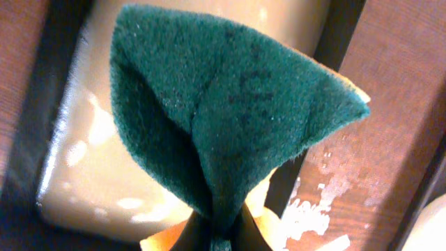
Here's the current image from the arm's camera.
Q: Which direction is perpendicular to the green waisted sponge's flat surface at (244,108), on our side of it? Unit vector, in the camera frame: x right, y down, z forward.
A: [0.04, 0.02, -1.00]
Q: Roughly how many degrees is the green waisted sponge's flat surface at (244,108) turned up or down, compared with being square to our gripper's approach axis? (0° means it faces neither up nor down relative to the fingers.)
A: 25° up
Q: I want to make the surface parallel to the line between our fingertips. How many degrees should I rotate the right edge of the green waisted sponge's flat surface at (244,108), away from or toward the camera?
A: turn it 2° toward the camera
